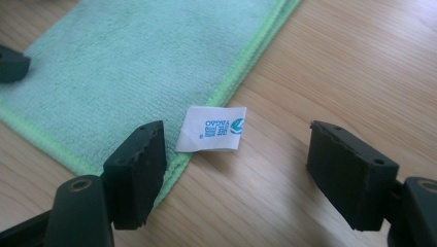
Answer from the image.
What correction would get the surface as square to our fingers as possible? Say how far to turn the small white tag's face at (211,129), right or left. Turn it right by 17°.
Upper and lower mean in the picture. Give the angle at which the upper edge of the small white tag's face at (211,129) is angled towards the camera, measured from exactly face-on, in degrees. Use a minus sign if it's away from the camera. -18
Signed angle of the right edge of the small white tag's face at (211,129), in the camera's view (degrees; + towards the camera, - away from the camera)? 15
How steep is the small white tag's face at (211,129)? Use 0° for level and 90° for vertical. 13°.
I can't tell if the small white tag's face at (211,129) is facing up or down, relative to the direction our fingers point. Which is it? Up.
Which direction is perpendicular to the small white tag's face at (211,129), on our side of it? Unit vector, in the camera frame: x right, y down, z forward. [-0.23, -0.33, -0.92]
